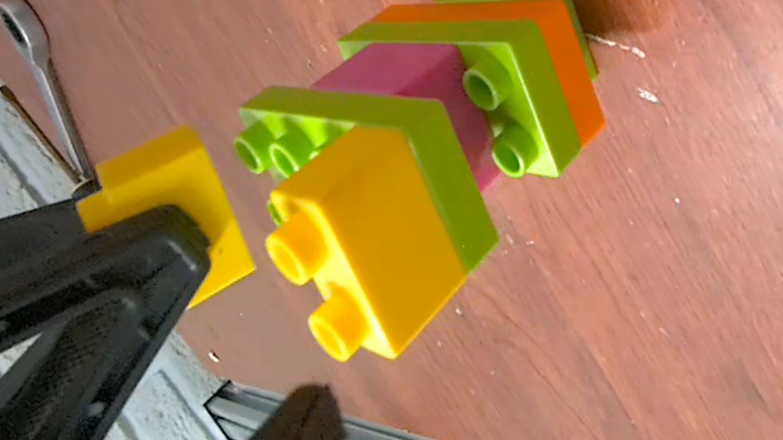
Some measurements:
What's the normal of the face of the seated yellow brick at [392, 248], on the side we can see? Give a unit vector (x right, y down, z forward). x=0.58, y=0.10, z=-0.80
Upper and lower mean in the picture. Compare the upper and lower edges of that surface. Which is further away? lower
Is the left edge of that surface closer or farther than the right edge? closer
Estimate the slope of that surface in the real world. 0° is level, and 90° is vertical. 88 deg
